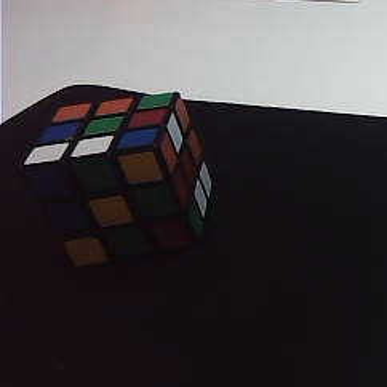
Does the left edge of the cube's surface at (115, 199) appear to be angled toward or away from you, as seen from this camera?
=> Away from me
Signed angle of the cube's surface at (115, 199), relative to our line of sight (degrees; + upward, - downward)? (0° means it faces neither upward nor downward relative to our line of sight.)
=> -35
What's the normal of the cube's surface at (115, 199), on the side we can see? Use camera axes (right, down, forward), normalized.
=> (-0.12, 0.56, -0.82)
